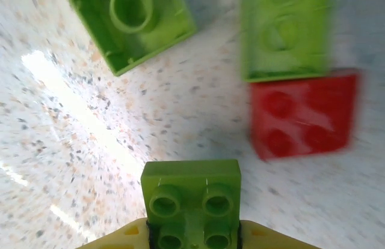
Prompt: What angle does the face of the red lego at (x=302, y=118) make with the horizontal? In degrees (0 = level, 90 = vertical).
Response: 5°.

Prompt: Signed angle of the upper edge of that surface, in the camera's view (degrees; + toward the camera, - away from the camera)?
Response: 13

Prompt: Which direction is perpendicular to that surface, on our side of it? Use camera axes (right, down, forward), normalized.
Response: x=0.03, y=0.22, z=-0.97

